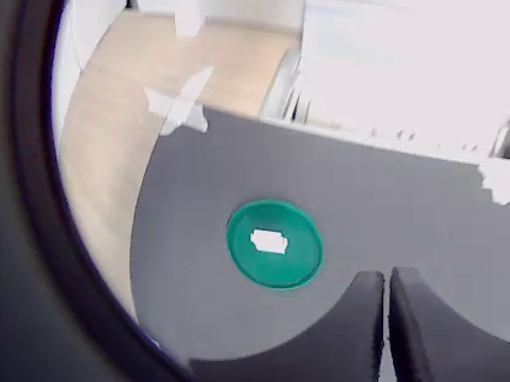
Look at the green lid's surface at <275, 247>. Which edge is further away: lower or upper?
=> the upper edge
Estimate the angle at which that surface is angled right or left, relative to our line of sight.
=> left by 7 degrees
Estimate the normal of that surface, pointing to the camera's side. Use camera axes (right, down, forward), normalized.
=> x=-0.14, y=-0.41, z=-0.90
